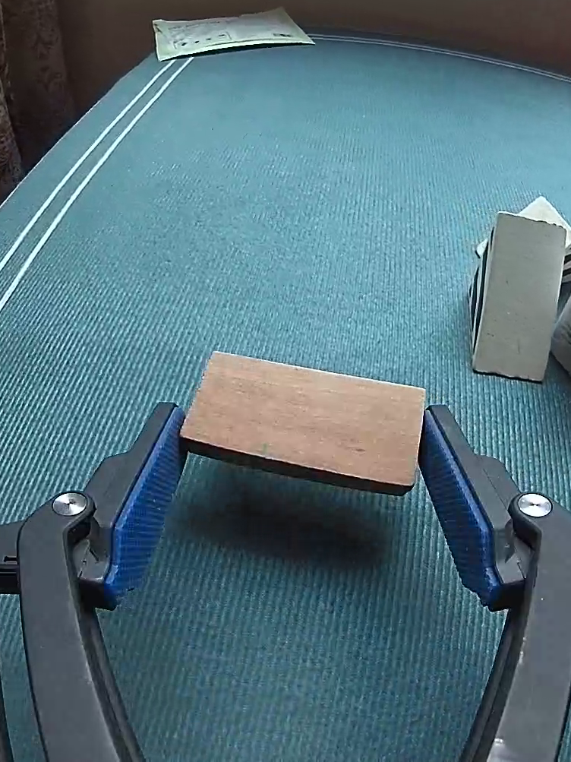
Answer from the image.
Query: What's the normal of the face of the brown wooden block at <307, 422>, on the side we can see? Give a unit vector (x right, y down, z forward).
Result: x=-0.03, y=-0.48, z=-0.87
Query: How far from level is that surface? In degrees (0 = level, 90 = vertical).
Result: 3 deg
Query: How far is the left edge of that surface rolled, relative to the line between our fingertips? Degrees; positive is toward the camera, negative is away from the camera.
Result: -1
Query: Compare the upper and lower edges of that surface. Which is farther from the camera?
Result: the upper edge
